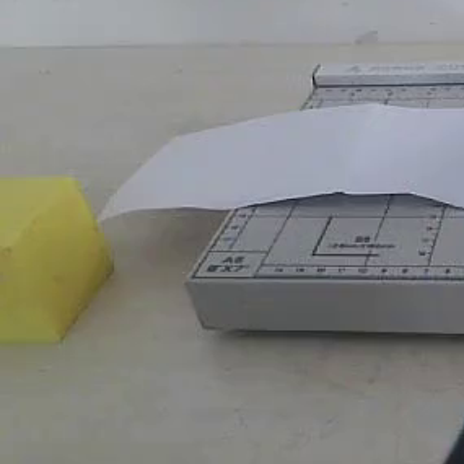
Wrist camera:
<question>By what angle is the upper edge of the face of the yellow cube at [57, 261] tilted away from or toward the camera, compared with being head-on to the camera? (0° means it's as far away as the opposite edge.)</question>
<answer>2° toward</answer>
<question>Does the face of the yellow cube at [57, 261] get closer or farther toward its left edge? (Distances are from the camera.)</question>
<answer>closer</answer>
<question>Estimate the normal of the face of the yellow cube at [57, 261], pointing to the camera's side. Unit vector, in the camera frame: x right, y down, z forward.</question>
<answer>(0.90, 0.01, -0.44)</answer>
